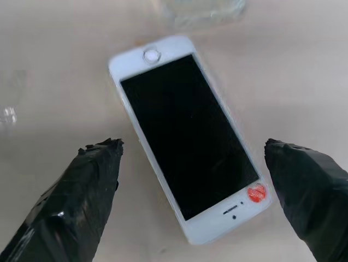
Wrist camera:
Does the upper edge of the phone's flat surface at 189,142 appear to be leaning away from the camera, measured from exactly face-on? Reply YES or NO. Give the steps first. Normal (right, down, forward): (0.08, -0.29, -0.95)
Result: YES
